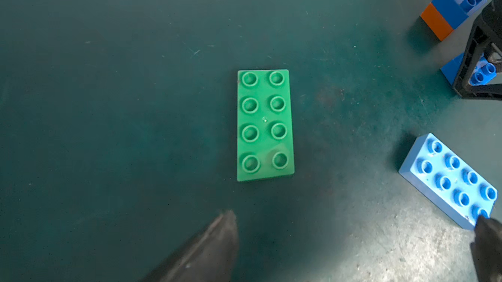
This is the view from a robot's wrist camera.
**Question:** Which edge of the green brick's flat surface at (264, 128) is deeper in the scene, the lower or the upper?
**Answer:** the upper edge

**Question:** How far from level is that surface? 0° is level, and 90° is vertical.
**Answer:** 1°

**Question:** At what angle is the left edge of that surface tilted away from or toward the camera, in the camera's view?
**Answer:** away from the camera by 4°

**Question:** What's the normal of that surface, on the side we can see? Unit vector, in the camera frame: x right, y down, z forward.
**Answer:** (-0.11, -0.19, -0.97)

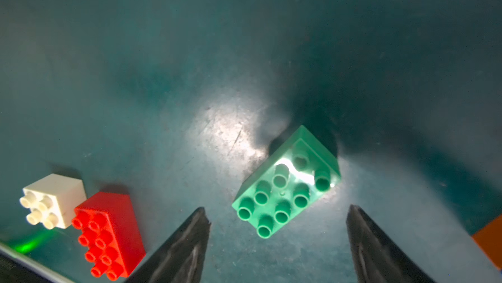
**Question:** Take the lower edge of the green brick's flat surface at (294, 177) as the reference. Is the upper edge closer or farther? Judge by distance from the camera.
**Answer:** closer

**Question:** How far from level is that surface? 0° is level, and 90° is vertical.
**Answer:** 2°

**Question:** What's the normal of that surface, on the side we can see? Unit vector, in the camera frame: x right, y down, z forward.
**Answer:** (-0.30, 0.38, -0.88)

